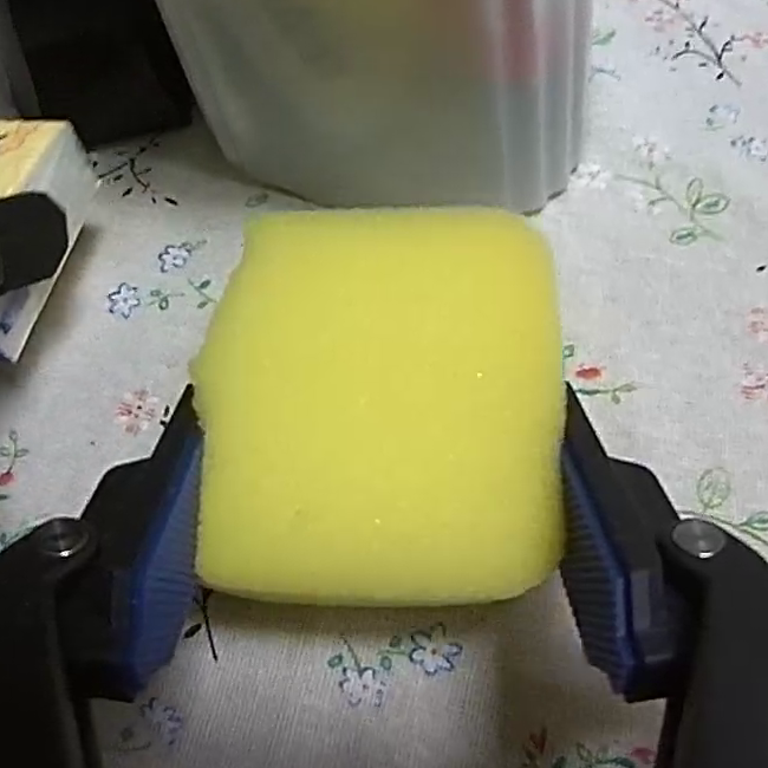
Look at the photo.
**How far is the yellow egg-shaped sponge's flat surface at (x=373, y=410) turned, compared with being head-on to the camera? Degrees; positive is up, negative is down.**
19

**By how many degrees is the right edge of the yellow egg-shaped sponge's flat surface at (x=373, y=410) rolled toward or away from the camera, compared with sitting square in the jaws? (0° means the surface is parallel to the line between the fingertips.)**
4° toward the camera.

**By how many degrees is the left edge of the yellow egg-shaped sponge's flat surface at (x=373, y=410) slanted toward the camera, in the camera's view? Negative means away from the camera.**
-4

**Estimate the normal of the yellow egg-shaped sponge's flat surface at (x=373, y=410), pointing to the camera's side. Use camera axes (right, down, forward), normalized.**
(-0.06, -0.35, -0.93)

